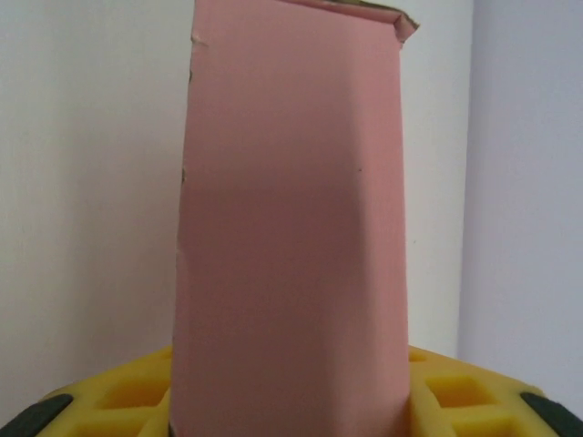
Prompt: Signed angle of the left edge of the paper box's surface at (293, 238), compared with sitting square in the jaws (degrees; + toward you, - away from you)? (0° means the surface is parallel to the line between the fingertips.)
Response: 10

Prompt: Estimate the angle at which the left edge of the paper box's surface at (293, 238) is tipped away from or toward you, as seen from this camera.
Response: Toward by 9°.

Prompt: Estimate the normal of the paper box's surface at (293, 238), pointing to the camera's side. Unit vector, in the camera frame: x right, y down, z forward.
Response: (0.15, -0.12, -0.98)

